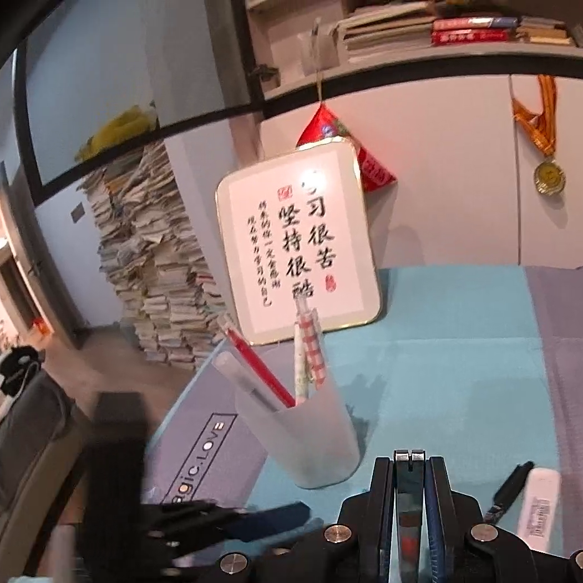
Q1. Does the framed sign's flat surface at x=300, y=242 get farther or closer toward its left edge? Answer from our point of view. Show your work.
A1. Normal (right, down, forward): [-0.32, 0.07, -0.95]
Result: Farther

